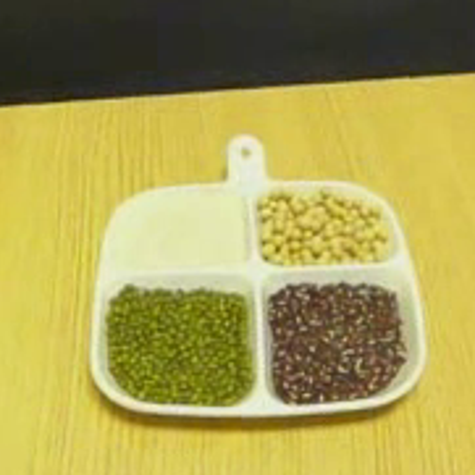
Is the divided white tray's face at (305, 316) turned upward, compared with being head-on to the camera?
yes
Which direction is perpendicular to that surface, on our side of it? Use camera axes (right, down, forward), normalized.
(0.03, -0.70, -0.72)
